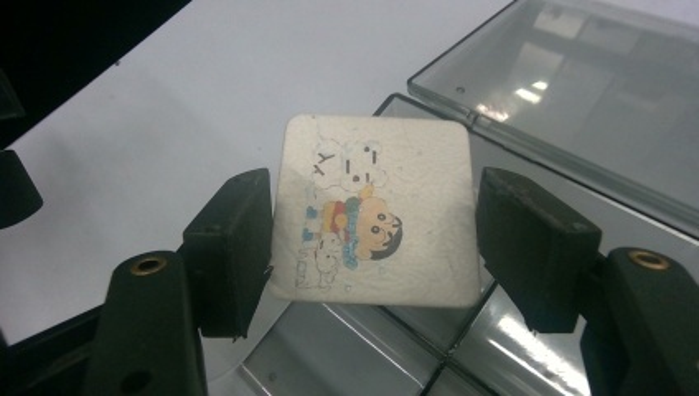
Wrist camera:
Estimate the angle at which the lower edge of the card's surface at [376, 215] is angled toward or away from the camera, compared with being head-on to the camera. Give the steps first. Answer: Normal (right, down, forward): [0.02, -0.31, -0.95]
Result: 15 deg toward the camera
